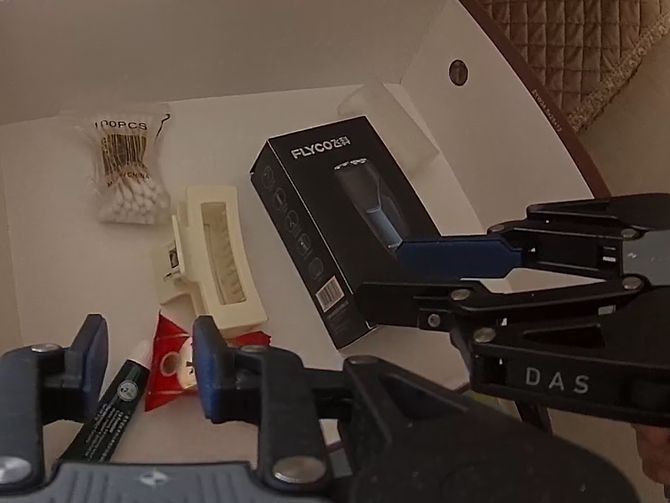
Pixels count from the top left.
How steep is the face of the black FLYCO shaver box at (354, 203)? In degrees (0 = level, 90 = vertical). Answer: 1°
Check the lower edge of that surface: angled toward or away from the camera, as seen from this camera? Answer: toward
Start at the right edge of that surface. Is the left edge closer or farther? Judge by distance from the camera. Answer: closer
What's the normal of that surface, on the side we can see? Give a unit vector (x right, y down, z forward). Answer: x=0.39, y=-0.43, z=-0.82
